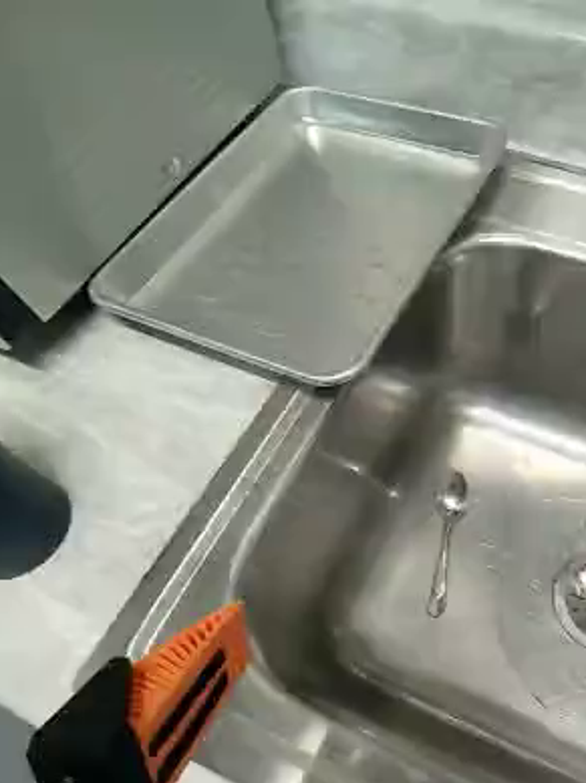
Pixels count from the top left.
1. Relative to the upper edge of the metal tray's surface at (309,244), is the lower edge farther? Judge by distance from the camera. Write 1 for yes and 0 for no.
0
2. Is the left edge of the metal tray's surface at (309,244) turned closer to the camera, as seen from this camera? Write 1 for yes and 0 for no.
0
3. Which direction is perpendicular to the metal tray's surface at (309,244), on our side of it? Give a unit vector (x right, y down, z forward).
[-0.27, -0.60, -0.75]
